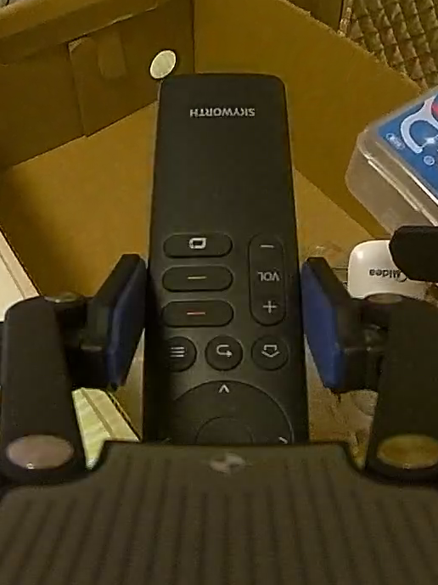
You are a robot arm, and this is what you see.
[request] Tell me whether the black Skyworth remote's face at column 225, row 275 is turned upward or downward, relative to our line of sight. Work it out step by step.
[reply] Normal (right, down, forward): (-0.01, -0.39, -0.92)
Result: up
